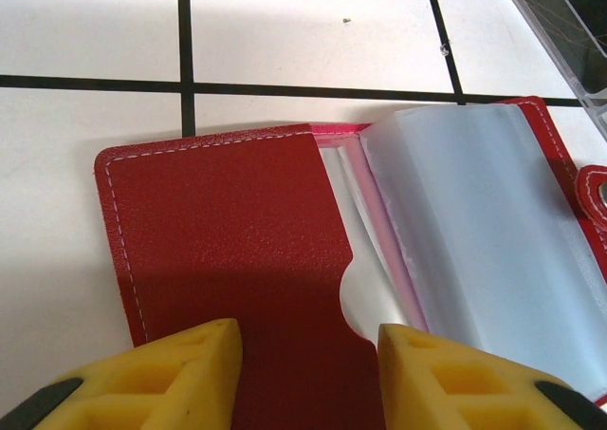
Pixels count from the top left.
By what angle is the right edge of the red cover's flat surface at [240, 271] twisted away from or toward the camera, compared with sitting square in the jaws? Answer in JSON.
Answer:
{"direction": "away", "degrees": 13}
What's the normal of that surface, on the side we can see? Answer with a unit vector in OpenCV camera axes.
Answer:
(0.22, -0.20, -0.95)
